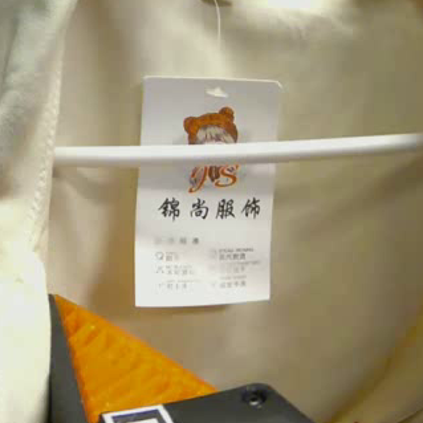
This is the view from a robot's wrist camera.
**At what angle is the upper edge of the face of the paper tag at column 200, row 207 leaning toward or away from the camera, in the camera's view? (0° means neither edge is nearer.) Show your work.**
Normal (right, down, forward): (0.25, 0.12, -0.96)
Result: Toward by 7°

